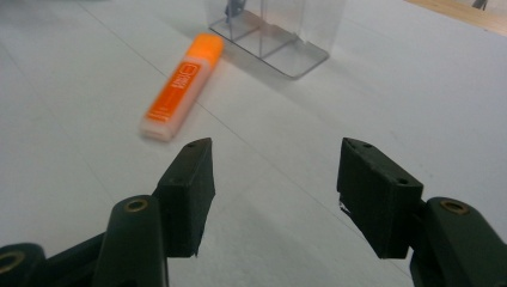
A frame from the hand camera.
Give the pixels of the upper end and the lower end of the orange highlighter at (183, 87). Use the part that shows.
(215, 33) and (152, 139)
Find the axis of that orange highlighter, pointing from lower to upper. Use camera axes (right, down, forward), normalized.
x=0.27, y=-0.80, z=0.54
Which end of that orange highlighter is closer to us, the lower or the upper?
lower
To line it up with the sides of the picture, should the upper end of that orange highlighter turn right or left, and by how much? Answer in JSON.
{"turn": "left", "degrees": 31}
